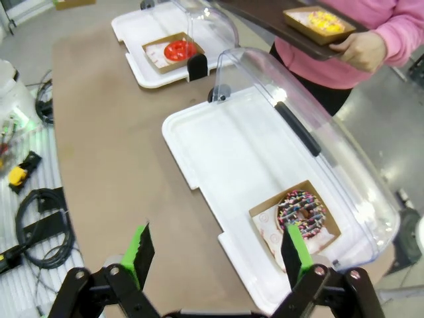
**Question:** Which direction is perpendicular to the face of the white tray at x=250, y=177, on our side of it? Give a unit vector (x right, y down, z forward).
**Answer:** [0.05, -0.49, -0.87]

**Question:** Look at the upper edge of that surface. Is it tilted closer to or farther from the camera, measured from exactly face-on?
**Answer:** farther from the camera

